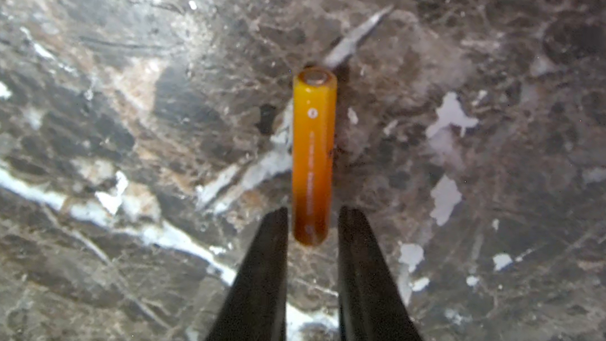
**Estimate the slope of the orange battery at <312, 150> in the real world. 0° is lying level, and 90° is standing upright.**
2 degrees

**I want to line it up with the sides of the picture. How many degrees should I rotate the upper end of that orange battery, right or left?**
turn it left by 3 degrees

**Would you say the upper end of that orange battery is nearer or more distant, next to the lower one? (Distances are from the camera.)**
nearer

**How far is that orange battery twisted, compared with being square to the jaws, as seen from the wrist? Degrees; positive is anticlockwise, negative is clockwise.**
-2

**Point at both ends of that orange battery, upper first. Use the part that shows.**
<316, 67> and <308, 245>

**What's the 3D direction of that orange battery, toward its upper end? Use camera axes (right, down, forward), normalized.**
x=0.03, y=-0.80, z=-0.60

